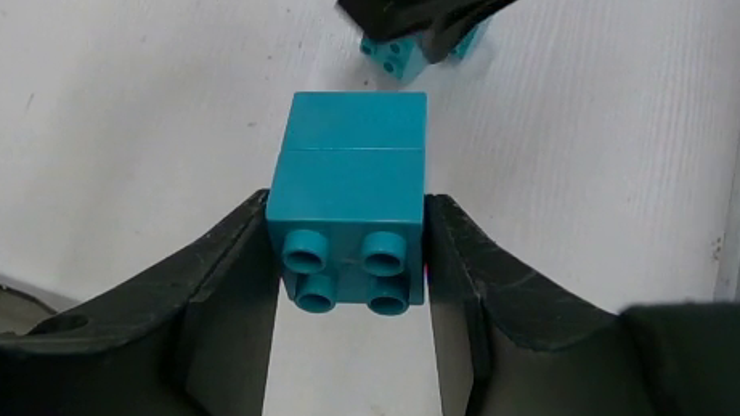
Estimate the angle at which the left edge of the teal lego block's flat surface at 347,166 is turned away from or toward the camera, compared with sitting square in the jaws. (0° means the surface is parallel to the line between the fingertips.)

Away by 4 degrees

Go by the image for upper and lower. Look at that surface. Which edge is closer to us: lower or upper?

Lower

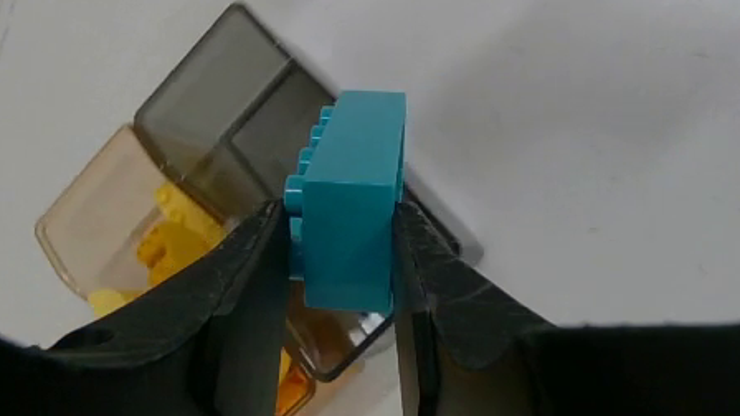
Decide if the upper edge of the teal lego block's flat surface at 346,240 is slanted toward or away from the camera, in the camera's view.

Toward

